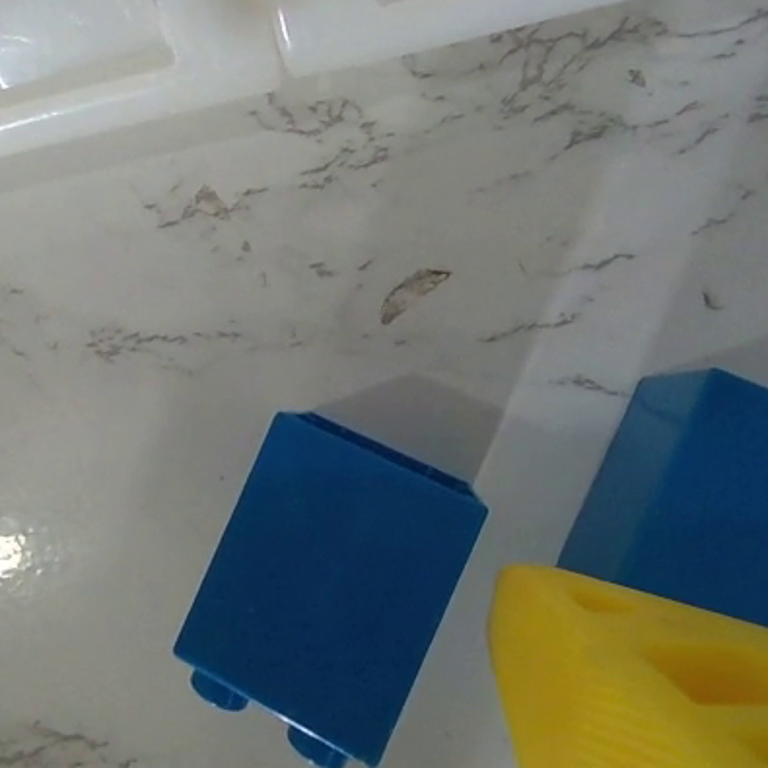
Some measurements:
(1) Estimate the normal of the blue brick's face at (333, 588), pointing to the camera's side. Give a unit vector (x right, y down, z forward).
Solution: [-0.01, -0.03, -1.00]
